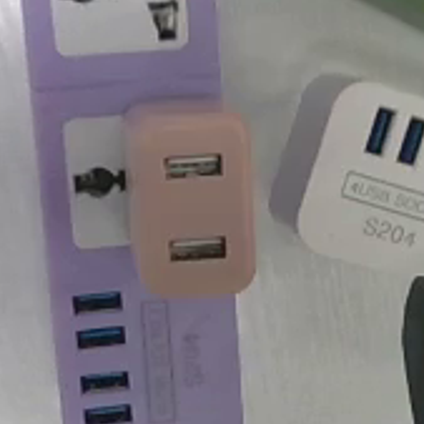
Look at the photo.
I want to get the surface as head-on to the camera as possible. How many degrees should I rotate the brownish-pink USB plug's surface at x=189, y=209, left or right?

turn it 4 degrees left

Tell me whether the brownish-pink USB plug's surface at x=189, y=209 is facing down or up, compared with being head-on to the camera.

down

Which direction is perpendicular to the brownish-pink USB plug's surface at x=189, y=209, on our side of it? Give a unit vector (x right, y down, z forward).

[0.09, 0.23, -0.97]

